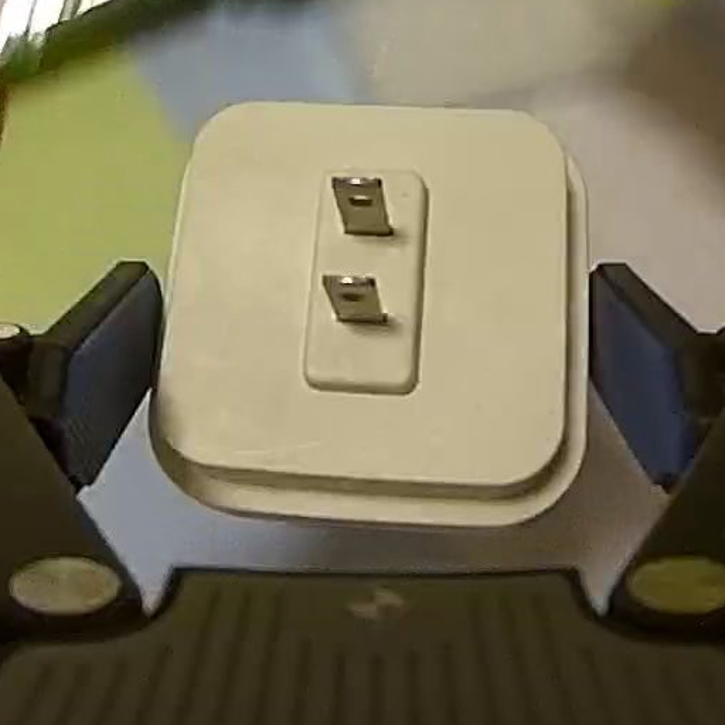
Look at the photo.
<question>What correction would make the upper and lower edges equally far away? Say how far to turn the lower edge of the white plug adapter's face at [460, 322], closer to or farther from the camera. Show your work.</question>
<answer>Normal (right, down, forward): x=-0.06, y=-0.31, z=-0.95
Result: turn it farther from the camera by 20 degrees</answer>
